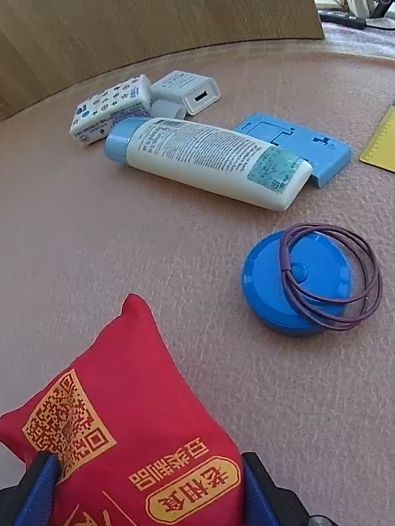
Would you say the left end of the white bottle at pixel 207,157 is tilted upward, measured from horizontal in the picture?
yes
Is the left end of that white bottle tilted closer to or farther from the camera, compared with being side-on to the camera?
farther
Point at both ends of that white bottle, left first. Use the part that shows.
106,135 and 305,192
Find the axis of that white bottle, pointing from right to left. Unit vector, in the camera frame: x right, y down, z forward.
[-0.76, -0.42, 0.49]
